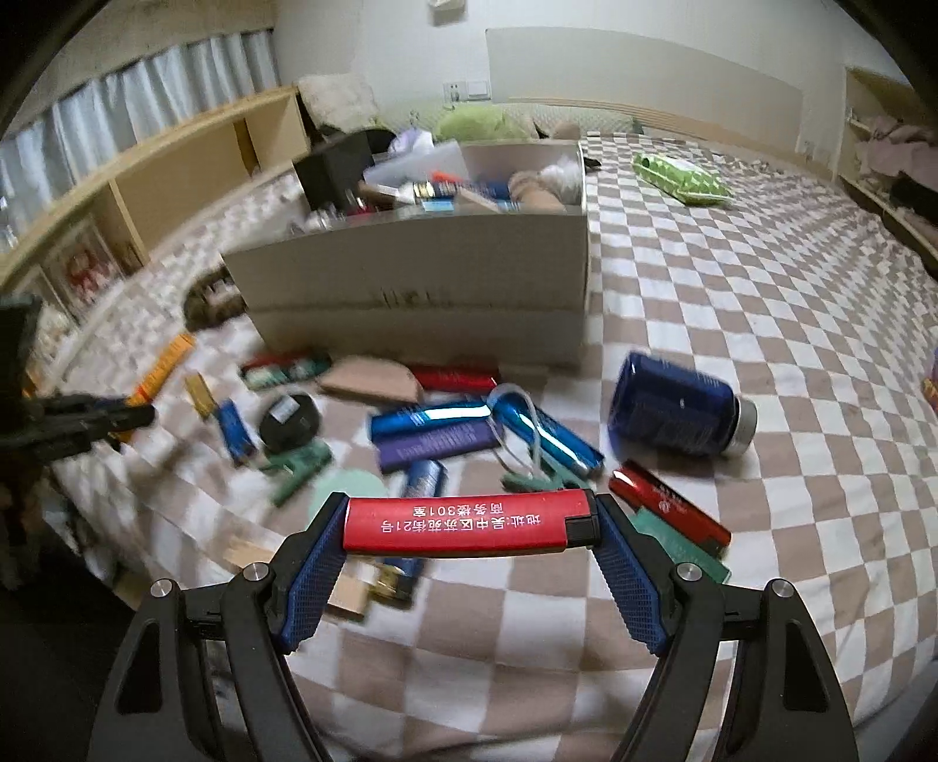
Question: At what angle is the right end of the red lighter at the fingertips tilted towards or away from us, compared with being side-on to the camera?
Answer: 2 degrees towards

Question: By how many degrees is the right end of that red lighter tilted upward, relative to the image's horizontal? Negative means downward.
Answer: 2

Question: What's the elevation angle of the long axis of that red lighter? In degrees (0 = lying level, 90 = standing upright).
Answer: 3 degrees

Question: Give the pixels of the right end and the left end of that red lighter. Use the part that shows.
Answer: x=600, y=519 and x=342, y=526

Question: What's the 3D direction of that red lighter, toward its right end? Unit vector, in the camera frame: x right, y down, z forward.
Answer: (1.00, -0.04, -0.02)

